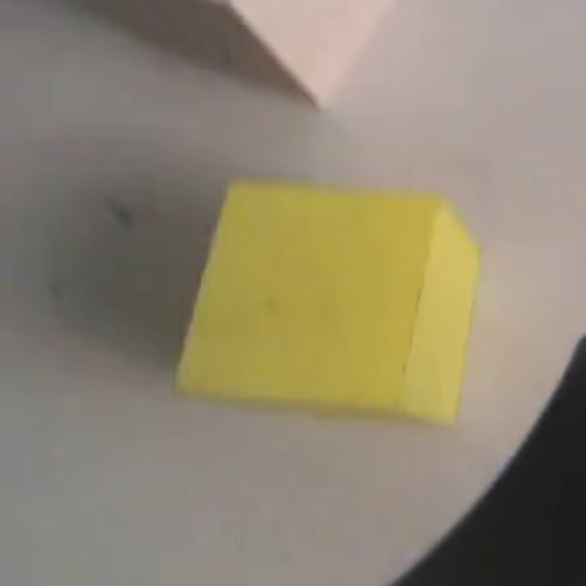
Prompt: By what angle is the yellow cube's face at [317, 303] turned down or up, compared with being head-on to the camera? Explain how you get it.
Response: Normal (right, down, forward): [-0.38, -0.28, -0.88]
Result: 17 deg up.

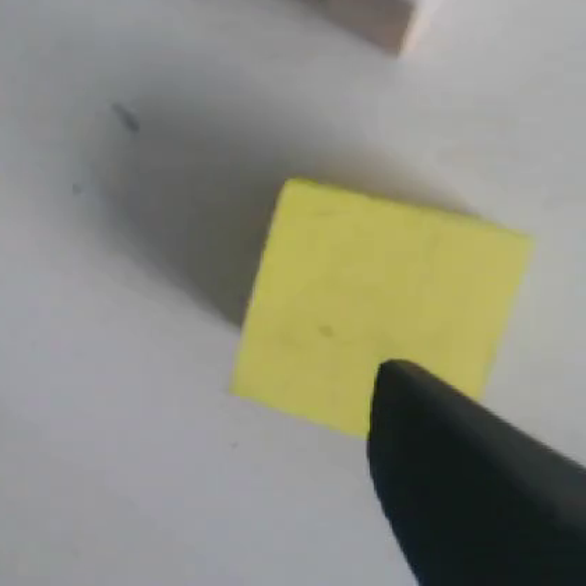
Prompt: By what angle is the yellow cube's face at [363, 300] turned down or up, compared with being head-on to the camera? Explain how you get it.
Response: Normal (right, down, forward): [-0.12, 0.16, -0.98]
Result: 10 deg down.

